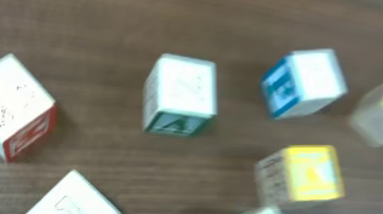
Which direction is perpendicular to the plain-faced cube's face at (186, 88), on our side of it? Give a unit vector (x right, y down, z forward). (0.36, -0.40, -0.84)
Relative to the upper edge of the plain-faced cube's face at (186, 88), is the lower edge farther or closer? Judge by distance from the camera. closer
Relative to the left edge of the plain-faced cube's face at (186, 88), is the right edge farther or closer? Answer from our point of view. farther
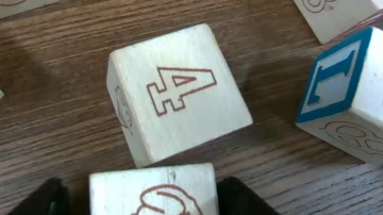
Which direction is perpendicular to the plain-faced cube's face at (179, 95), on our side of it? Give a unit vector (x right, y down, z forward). (0.27, -0.23, -0.94)
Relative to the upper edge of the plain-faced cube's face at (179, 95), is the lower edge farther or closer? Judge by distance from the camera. closer
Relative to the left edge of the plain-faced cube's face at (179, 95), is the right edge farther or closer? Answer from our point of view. farther
